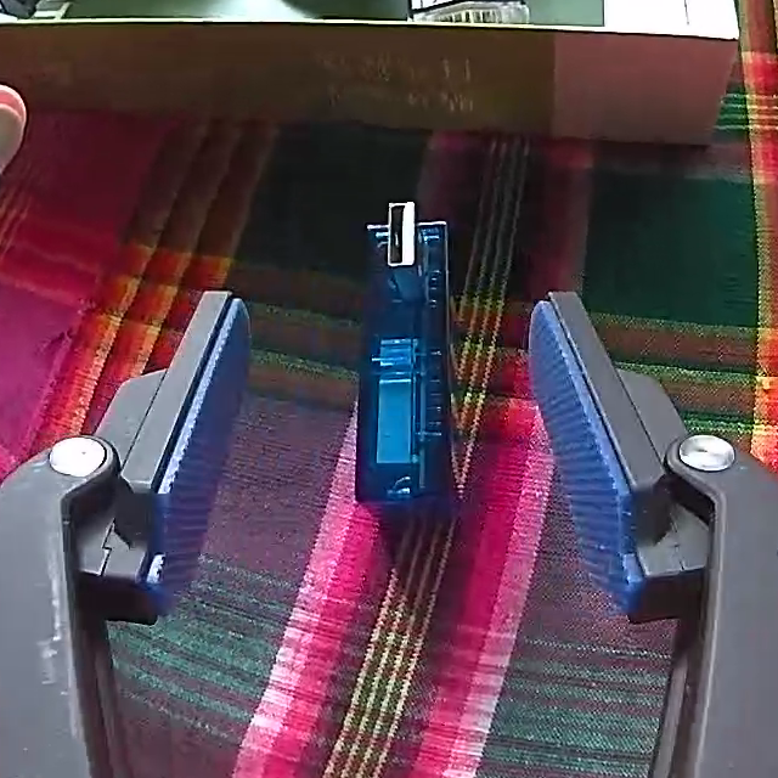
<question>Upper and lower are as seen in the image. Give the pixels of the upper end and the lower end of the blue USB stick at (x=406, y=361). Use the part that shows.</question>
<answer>(x=411, y=202) and (x=400, y=518)</answer>
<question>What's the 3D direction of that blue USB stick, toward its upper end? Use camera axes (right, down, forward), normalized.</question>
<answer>x=0.04, y=-0.95, z=0.31</answer>
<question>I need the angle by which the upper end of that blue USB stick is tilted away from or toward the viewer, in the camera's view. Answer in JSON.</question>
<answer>{"direction": "away", "degrees": 21}</answer>
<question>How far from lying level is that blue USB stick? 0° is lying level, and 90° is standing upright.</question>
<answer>1 degree</answer>
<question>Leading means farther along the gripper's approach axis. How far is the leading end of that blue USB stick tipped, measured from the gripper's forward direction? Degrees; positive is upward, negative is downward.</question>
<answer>37</answer>
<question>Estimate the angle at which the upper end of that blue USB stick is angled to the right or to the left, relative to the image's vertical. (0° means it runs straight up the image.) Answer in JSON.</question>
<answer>{"direction": "right", "degrees": 2}</answer>
